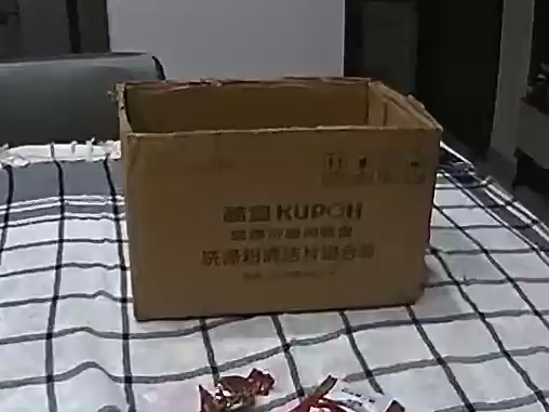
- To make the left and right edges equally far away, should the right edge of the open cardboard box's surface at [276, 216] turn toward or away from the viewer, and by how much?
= turn it 13 degrees toward the viewer
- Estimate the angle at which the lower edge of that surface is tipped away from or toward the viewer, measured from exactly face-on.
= 27 degrees away
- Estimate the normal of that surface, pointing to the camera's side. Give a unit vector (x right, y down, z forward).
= [0.21, 0.43, -0.88]
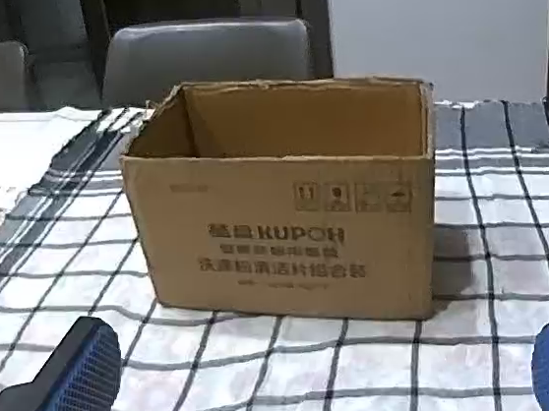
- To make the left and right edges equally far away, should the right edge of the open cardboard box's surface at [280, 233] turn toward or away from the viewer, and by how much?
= turn it 15 degrees away from the viewer
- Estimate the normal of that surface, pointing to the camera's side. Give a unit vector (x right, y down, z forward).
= [-0.22, 0.56, -0.80]
